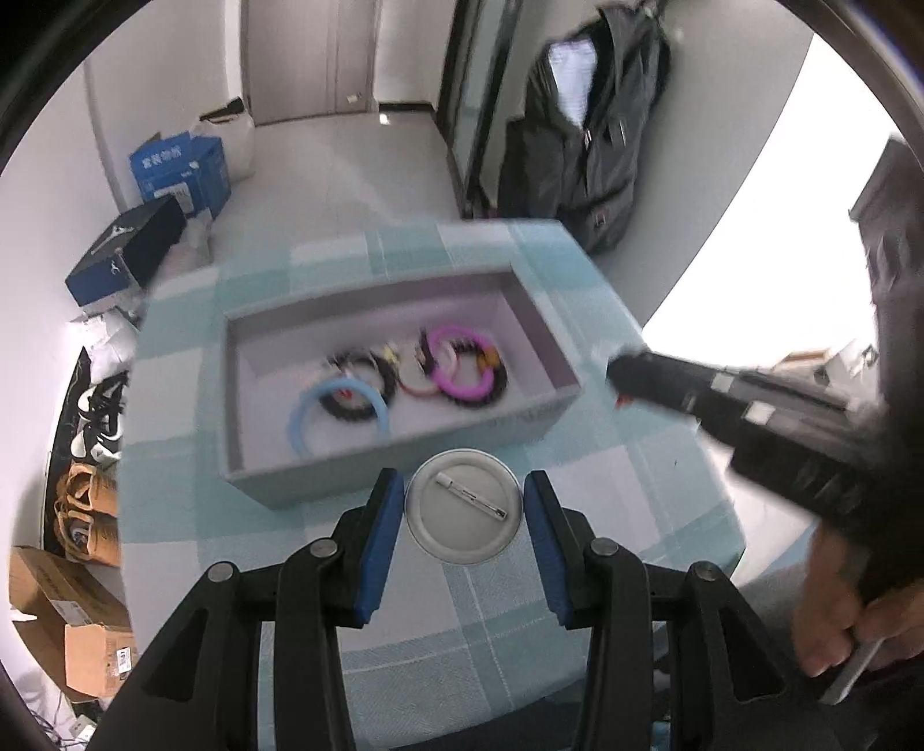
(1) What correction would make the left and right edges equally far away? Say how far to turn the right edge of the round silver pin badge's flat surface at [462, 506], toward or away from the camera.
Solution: Turn it toward the camera by 2°.
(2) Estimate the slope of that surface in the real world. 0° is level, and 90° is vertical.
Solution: 14°.
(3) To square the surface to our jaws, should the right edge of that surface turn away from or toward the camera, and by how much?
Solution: Turn it toward the camera by 1°.
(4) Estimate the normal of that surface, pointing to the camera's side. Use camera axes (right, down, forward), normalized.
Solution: x=0.04, y=-0.35, z=-0.94
